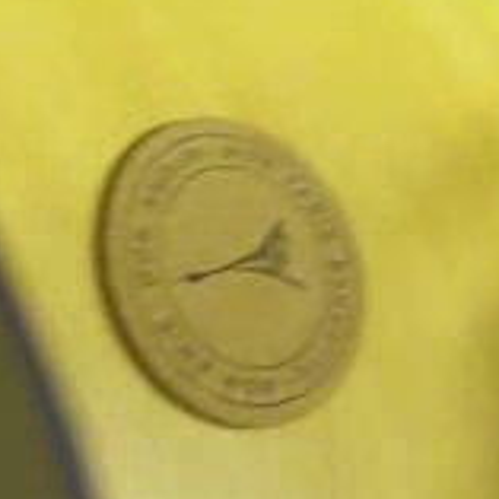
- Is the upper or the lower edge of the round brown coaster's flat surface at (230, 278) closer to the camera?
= the lower edge
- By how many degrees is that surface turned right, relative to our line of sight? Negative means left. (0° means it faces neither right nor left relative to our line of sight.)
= 40
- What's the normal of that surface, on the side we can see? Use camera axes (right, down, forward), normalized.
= x=0.62, y=-0.30, z=-0.72
